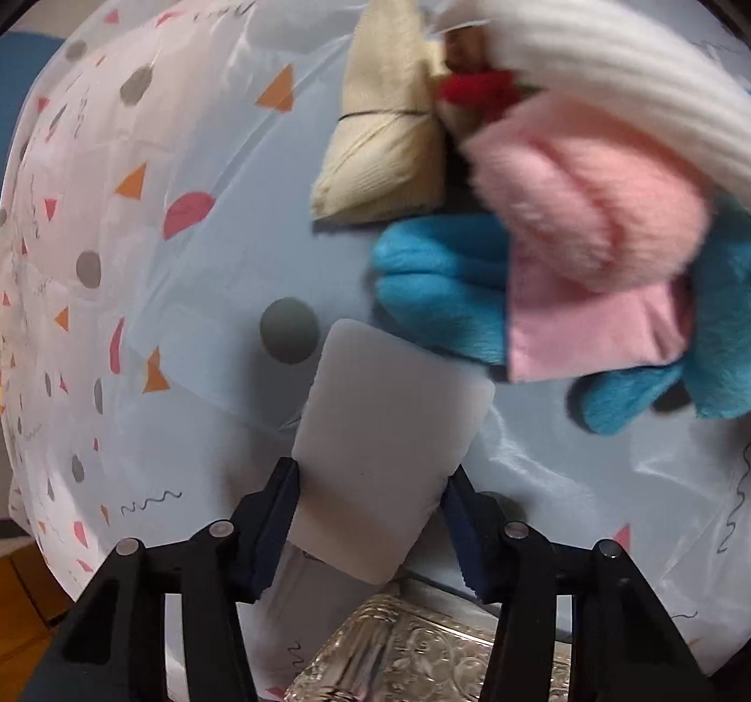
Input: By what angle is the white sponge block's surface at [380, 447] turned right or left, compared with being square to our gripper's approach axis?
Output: left by 16 deg
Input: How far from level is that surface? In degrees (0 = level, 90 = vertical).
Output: 3 deg
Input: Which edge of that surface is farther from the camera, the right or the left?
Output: left
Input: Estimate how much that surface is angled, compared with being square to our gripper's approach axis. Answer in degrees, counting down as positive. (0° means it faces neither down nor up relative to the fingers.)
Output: -7
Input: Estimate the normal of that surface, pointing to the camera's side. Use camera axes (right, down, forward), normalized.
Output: x=-0.24, y=0.06, z=-0.97
